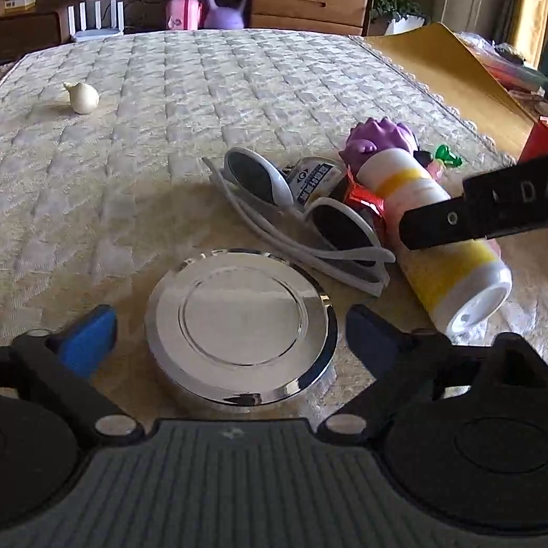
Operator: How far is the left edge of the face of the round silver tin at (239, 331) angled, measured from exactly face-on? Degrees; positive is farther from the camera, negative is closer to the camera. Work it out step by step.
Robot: Normal (right, down, forward): x=0.07, y=-0.57, z=-0.82
Result: 0
